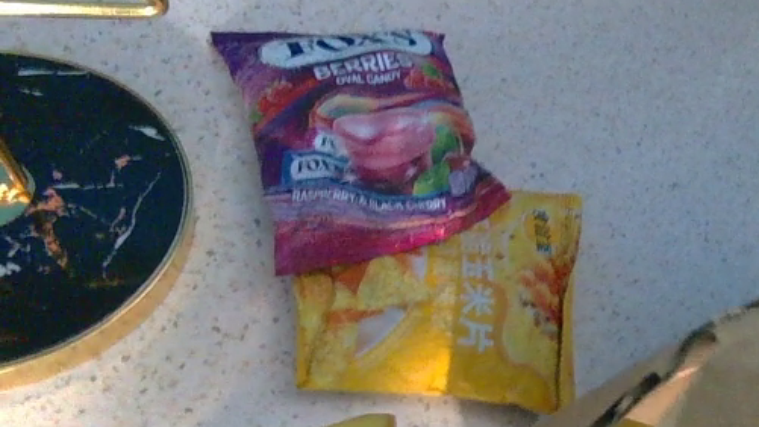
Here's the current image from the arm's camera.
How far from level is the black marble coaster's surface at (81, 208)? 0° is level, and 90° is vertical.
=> 1 degree
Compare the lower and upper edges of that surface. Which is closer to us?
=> the lower edge
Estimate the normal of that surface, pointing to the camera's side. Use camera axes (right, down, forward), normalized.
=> (0.19, -0.49, -0.85)
